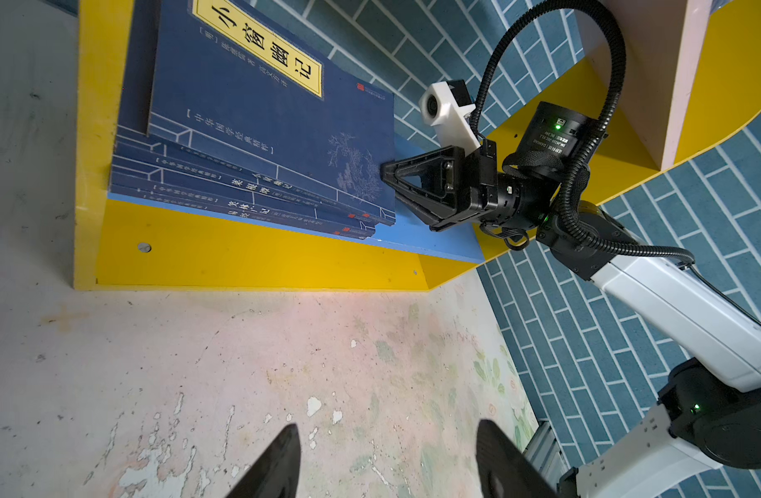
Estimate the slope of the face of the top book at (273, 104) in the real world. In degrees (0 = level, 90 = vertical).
12°
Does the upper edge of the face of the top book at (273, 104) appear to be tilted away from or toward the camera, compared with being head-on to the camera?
away
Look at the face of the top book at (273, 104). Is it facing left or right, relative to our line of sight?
right
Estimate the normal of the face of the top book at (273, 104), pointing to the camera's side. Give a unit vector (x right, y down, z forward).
(0.70, -0.27, -0.66)
